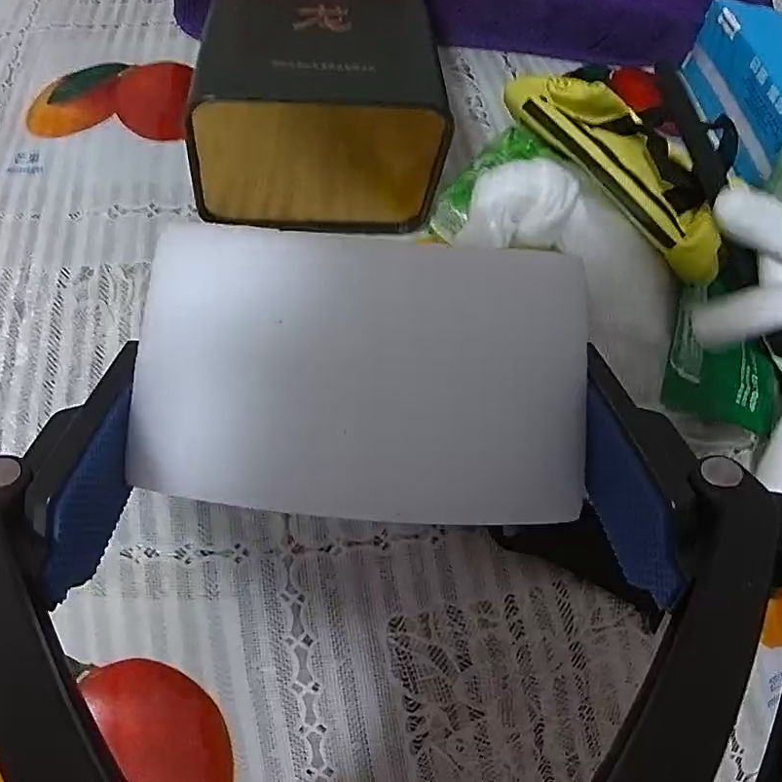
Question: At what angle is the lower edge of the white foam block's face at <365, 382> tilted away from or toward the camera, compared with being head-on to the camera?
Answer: Toward by 6°.

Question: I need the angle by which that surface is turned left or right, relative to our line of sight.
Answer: Right by 3°.

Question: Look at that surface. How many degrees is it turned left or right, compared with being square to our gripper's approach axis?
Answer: Right by 2°.

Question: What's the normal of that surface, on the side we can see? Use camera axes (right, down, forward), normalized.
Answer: (0.09, -0.08, -0.99)

